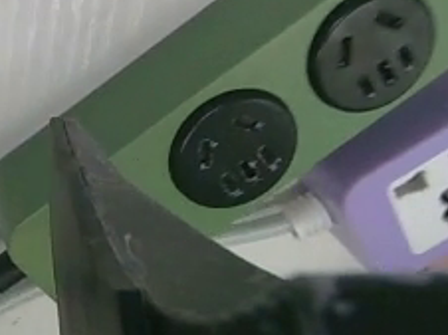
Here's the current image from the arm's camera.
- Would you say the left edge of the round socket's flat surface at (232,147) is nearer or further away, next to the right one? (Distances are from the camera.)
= Nearer.
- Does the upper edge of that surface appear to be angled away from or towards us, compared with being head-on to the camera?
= Towards.
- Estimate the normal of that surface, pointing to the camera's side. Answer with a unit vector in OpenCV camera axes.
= x=0.43, y=0.55, z=-0.71
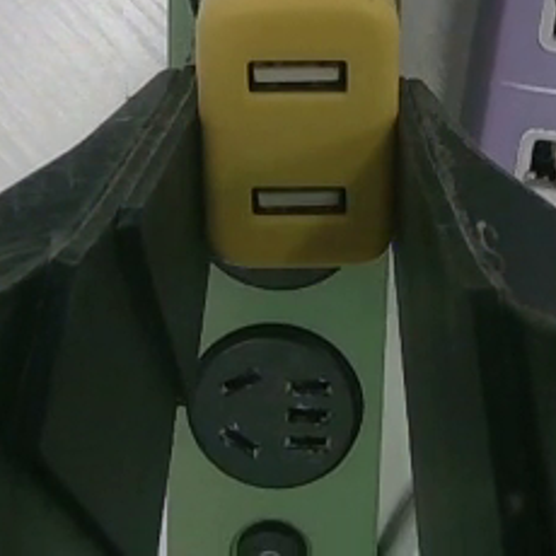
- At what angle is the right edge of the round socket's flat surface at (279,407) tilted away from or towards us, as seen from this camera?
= Towards by 6°.
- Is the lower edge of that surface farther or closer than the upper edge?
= Farther.
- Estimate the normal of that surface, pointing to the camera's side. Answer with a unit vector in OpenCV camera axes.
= x=-0.09, y=0.44, z=-0.89
